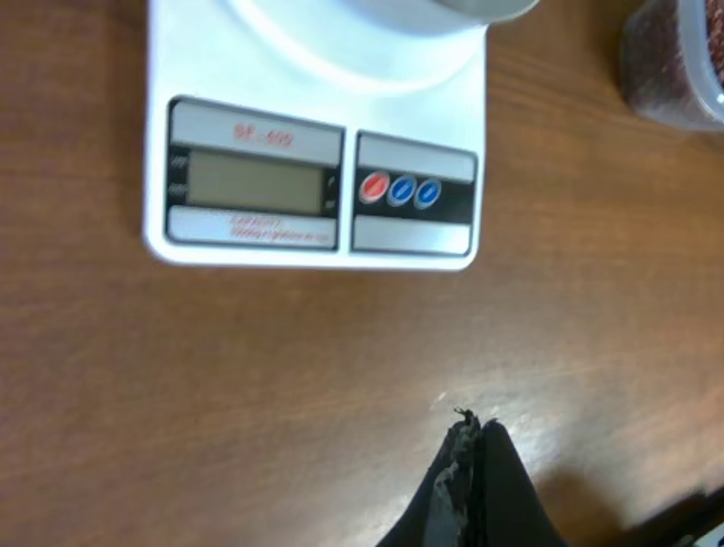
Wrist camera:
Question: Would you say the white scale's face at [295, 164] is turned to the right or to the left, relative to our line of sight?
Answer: Right.

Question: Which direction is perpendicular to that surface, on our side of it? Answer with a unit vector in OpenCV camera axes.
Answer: x=0.38, y=0.08, z=-0.92

